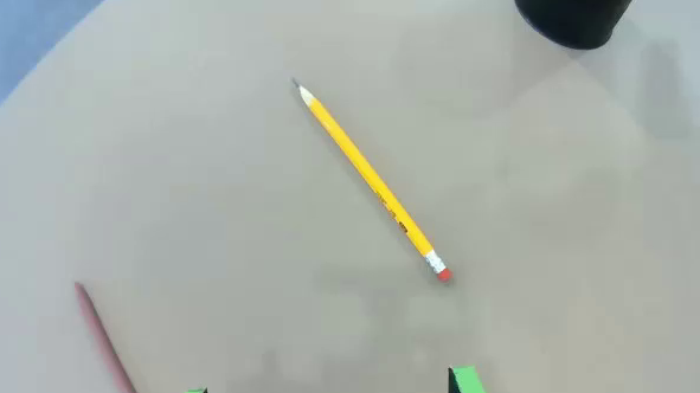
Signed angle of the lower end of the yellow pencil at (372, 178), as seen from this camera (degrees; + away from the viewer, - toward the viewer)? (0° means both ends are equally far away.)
-18
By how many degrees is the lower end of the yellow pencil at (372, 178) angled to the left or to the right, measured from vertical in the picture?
38 degrees to the right
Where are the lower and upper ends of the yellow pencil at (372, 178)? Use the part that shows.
(447, 280) and (292, 79)
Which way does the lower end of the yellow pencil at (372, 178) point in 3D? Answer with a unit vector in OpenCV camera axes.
x=0.57, y=0.77, z=-0.28
